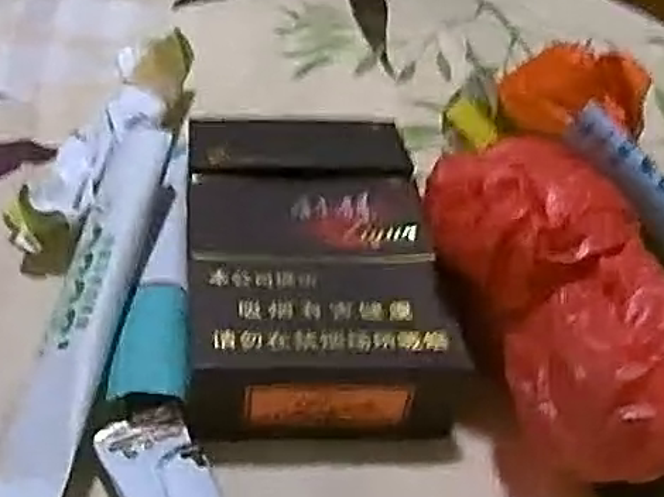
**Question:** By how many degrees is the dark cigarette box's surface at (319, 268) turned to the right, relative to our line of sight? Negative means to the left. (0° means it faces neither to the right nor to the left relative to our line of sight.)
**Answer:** 9

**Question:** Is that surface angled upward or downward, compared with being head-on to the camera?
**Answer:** up

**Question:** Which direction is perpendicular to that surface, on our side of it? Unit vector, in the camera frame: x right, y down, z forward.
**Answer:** [0.11, -0.75, -0.65]

